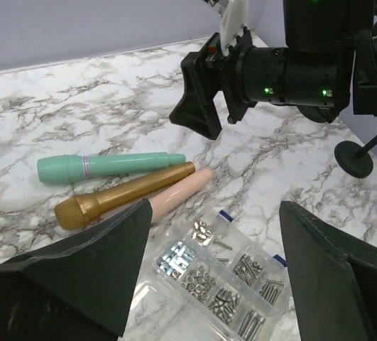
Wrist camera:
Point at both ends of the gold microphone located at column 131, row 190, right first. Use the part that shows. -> column 194, row 165 and column 57, row 220
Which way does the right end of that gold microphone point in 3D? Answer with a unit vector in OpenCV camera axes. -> [0.80, -0.33, 0.50]
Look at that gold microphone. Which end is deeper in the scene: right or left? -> right
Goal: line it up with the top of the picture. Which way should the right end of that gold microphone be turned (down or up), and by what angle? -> turn it 22 deg down
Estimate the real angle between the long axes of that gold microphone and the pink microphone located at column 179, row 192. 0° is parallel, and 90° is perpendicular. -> 8 deg
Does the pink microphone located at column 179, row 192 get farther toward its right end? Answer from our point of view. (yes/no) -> yes
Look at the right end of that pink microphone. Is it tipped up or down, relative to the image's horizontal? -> up
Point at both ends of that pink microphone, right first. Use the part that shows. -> column 211, row 171 and column 146, row 213
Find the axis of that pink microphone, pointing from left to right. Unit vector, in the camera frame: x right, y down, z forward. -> [0.72, -0.44, 0.53]
